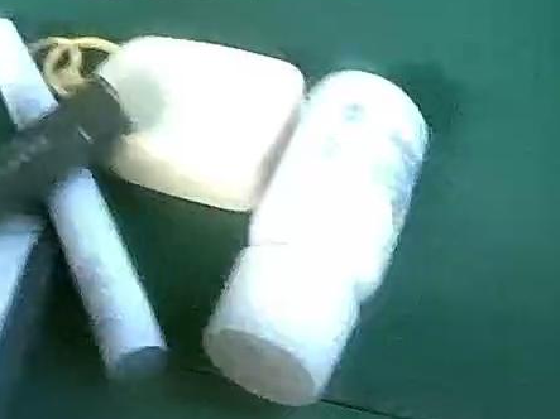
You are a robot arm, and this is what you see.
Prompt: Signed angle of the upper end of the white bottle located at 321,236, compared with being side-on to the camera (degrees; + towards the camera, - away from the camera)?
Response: -31

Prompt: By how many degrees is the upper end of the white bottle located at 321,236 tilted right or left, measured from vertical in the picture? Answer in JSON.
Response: {"direction": "right", "degrees": 21}

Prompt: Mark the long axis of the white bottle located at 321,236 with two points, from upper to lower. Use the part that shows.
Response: 377,76 and 252,392

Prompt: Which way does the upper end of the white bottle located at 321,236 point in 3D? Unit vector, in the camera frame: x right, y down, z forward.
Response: x=0.36, y=-0.79, z=0.50

